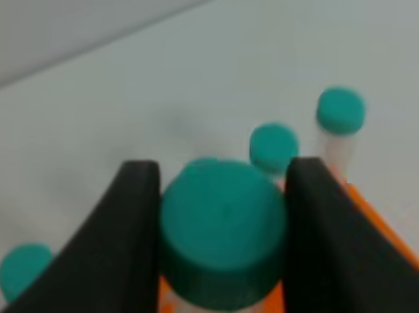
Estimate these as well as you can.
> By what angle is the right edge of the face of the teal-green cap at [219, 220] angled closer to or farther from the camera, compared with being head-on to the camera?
3 degrees farther
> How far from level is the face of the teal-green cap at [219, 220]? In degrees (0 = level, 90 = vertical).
7 degrees
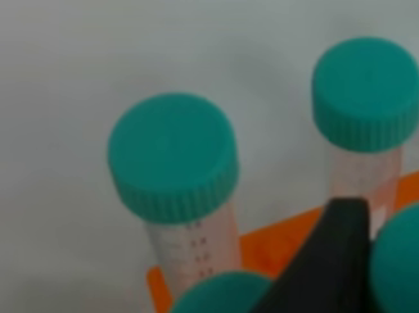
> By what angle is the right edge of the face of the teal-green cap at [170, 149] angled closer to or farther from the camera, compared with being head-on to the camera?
8 degrees closer
